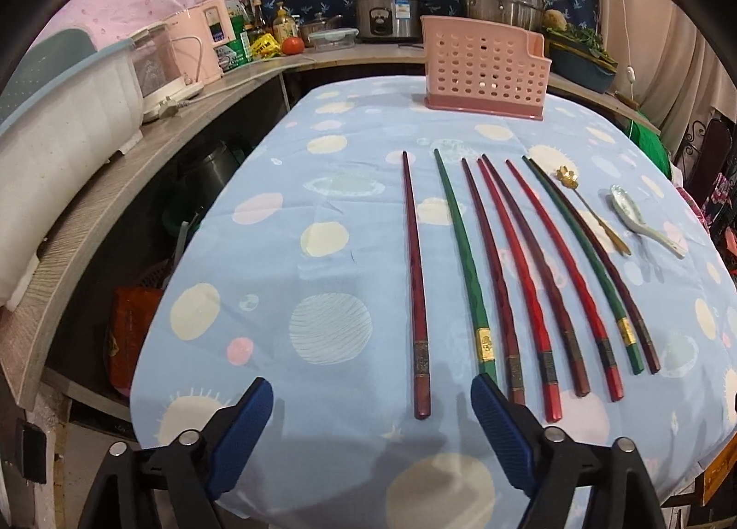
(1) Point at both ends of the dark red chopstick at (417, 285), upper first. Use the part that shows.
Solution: (403, 151) and (423, 419)
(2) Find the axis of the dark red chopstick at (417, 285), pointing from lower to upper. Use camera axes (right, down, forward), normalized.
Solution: [0.04, -0.78, 0.63]
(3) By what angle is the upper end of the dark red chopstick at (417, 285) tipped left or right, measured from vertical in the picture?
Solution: left by 4°
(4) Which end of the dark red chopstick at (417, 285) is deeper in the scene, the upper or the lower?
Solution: the upper end
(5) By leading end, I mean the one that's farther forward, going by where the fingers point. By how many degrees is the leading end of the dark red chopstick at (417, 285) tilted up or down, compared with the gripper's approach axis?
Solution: up by 43°
